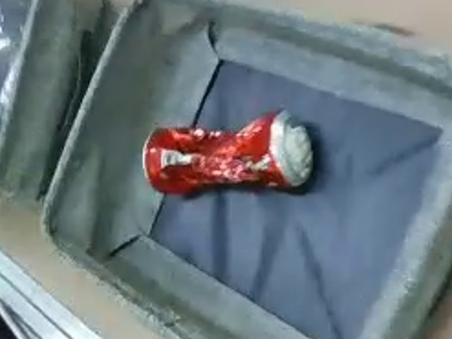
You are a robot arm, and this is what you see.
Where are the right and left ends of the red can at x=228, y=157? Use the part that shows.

x=312, y=150 and x=143, y=164

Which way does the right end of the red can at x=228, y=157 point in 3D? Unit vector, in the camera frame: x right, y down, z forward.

(0.83, -0.06, -0.55)

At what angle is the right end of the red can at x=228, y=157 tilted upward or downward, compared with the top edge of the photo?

upward by 5 degrees

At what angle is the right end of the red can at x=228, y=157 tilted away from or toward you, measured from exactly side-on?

toward me by 34 degrees

